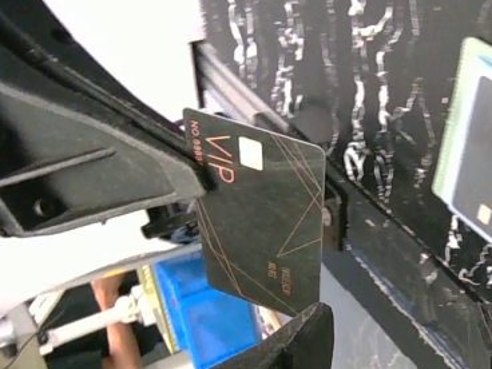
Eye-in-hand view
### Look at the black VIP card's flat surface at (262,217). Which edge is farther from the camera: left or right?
left

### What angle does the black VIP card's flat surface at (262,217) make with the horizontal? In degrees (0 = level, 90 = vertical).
36 deg

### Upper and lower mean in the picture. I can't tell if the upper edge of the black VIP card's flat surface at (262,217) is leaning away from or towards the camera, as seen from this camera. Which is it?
towards

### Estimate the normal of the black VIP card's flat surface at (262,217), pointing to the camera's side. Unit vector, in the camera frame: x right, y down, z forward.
[-0.55, 0.46, -0.70]

